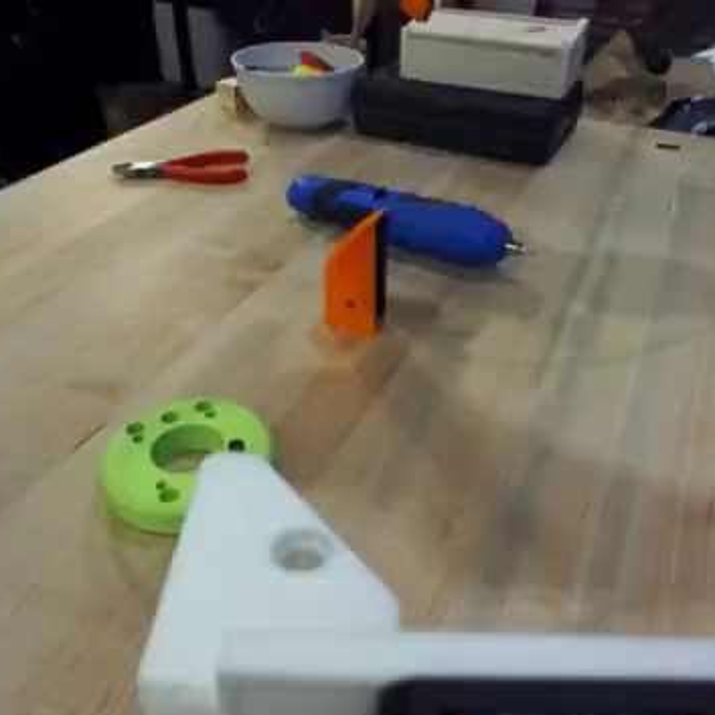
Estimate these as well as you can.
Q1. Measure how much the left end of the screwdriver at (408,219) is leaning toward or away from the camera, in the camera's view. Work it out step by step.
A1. Ends: left (290,182); right (526,254)
Axis, right to left (right, down, forward): [-0.80, -0.34, 0.49]
Result: 30 deg away from the camera

